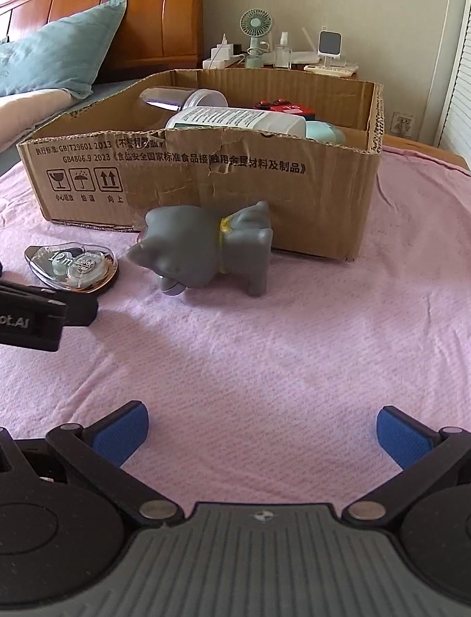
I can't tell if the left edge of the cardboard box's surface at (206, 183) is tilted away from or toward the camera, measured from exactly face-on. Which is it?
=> Away from the camera
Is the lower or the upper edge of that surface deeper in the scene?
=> The lower edge
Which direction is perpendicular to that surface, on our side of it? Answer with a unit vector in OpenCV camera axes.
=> (-0.31, 0.71, -0.63)
